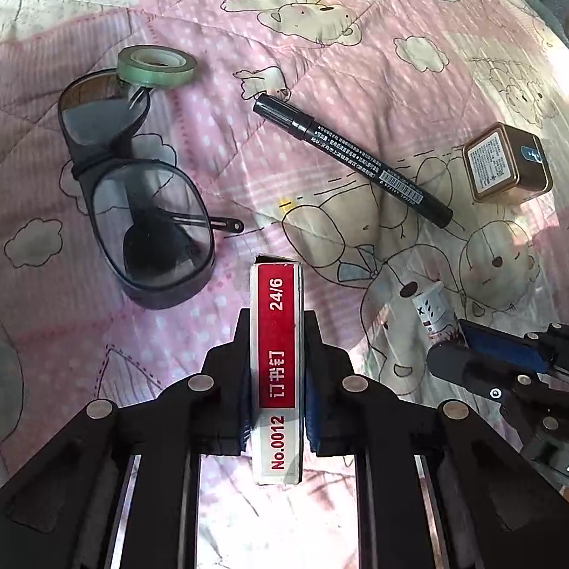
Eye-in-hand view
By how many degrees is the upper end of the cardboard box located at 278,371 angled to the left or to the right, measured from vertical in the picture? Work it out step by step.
Ends: upper 276,256; lower 281,484
Result: Left by 1 degree
